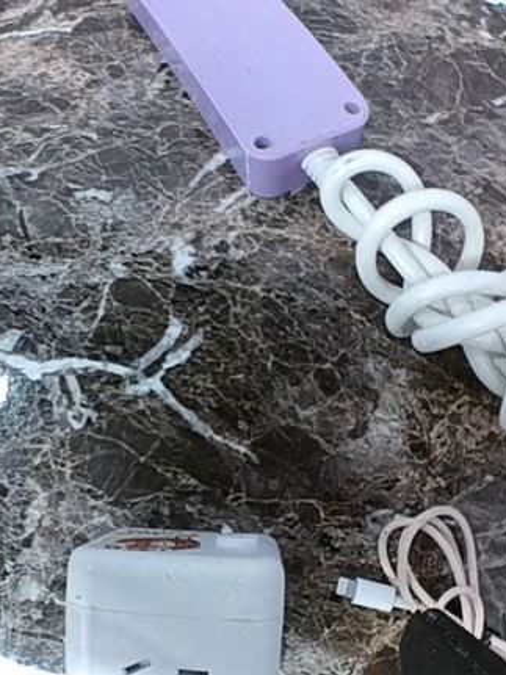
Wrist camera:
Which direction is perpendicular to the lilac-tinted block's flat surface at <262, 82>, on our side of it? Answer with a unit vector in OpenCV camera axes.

x=-0.01, y=-0.23, z=-0.97

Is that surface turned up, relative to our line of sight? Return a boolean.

True

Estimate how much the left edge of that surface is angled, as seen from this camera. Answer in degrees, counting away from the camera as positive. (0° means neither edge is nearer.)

0

